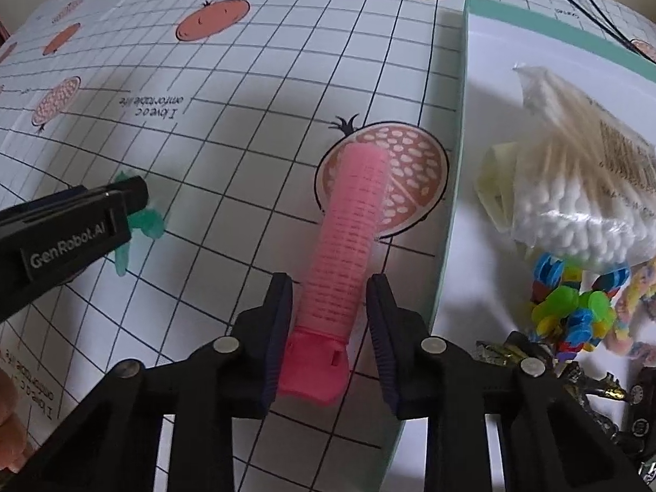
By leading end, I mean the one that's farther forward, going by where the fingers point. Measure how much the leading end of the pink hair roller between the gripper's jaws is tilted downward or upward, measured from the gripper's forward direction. 47° up
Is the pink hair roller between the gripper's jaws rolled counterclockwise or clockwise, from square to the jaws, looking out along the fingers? CW
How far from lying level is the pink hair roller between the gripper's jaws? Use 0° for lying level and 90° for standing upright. 3°
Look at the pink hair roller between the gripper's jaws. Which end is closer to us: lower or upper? Lower
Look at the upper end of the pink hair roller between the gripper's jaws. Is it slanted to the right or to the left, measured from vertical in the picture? Right
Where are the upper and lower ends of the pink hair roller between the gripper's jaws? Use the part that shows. [368, 143] and [304, 399]
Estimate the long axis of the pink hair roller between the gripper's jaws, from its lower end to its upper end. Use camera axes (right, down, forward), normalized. [0.24, -0.91, 0.33]
